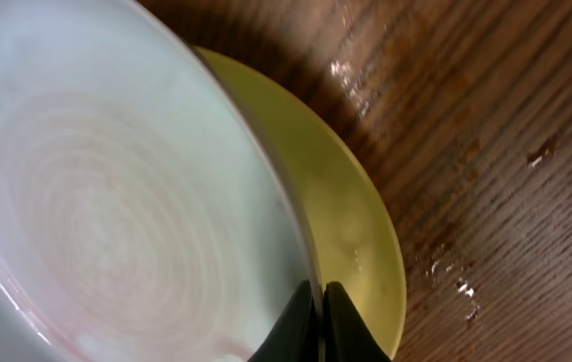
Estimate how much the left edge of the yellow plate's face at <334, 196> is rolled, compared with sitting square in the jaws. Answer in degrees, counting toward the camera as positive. -6
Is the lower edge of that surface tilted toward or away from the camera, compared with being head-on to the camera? away
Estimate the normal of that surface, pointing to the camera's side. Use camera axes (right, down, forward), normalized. x=-0.21, y=0.28, z=-0.94
